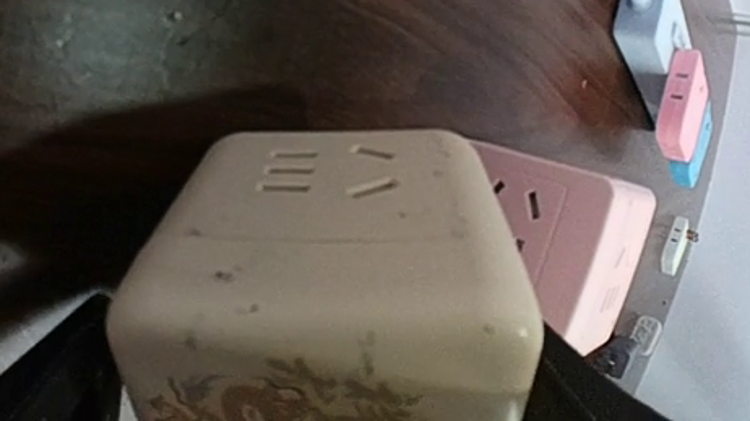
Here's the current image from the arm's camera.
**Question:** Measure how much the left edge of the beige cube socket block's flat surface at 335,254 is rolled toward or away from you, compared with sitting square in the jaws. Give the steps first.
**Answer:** Normal (right, down, forward): [0.00, -0.83, -0.56]
Line between the fingertips: [0.99, -0.01, 0.13]
Result: away by 3°

